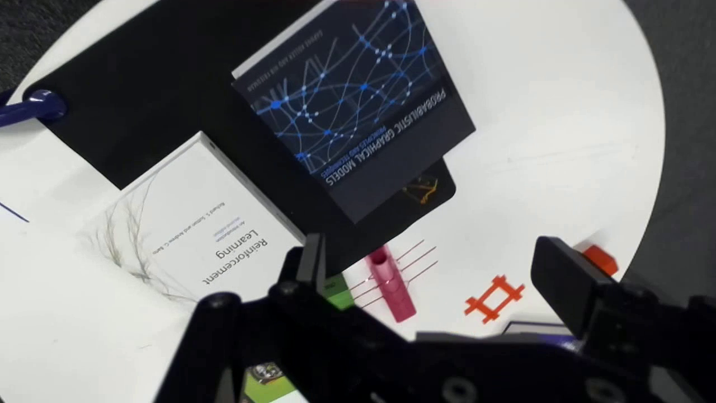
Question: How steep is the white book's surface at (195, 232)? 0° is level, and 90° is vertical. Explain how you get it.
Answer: Normal (right, down, forward): (0.28, 0.48, -0.83)
Up: (0.30, 0.47, -0.83)
Result: 1 degree.

